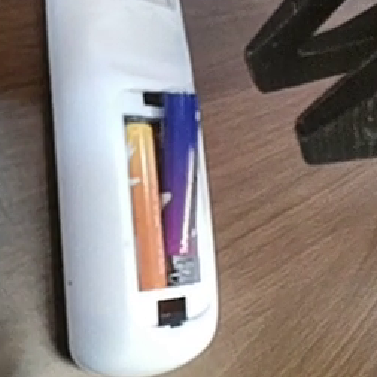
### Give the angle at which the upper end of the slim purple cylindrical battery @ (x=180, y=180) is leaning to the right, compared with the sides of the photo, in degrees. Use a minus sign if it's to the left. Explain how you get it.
Ends: upper (x=180, y=94); lower (x=177, y=266)
Result: 1

